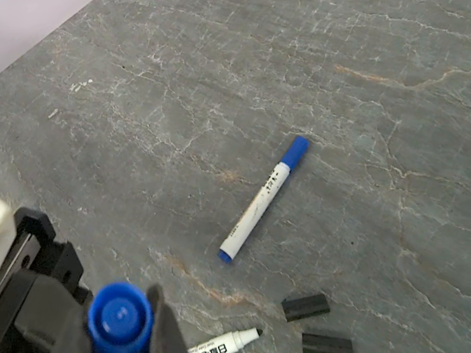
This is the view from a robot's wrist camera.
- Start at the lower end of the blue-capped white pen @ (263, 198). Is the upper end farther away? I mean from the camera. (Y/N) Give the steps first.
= Ends: upper (304, 137); lower (222, 259)
Axis, lower to upper (right, down, forward): [0.57, -0.75, 0.33]
Result: Y
